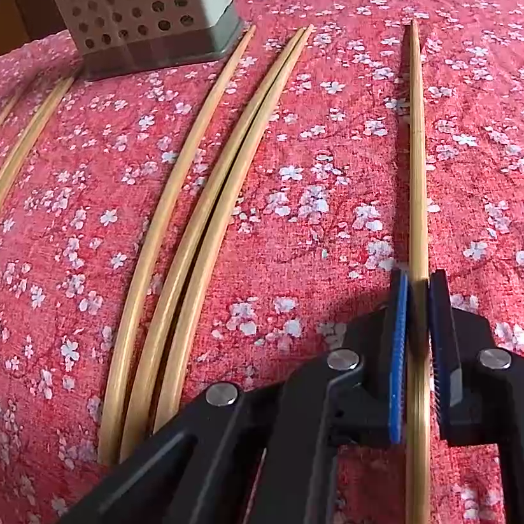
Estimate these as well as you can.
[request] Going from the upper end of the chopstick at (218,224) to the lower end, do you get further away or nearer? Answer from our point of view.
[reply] nearer
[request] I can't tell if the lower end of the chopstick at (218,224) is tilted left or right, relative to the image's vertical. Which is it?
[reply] left
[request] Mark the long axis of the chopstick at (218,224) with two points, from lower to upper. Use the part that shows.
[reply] (162,433) and (310,24)
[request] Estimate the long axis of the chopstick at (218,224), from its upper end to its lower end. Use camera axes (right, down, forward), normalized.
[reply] (-0.25, 0.88, -0.41)
